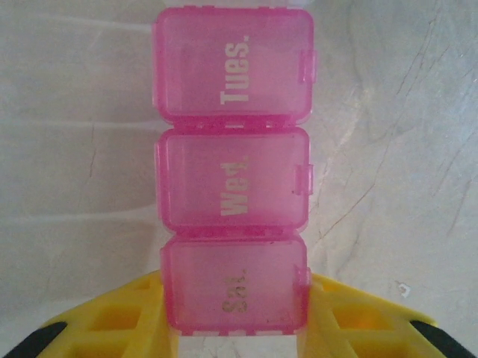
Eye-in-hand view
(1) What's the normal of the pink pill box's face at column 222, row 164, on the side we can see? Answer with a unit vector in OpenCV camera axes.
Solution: [0.09, 0.14, -0.99]
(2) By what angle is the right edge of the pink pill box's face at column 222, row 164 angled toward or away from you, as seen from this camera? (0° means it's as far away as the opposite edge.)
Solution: away from me by 2 deg
